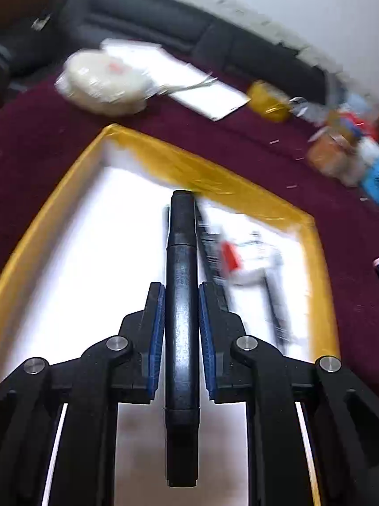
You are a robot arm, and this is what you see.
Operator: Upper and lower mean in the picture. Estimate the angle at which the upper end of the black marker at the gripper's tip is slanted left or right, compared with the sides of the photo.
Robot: 0 degrees.
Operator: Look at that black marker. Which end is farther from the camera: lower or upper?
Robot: Upper.
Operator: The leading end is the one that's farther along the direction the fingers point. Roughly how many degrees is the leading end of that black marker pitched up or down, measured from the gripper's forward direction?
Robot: Up by 37 degrees.
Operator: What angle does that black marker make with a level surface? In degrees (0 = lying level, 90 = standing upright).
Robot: 3 degrees.
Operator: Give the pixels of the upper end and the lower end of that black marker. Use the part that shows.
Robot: x=180, y=190 and x=183, y=487
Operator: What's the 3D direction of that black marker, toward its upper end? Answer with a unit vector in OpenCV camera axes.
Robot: (-0.02, -0.86, 0.51)
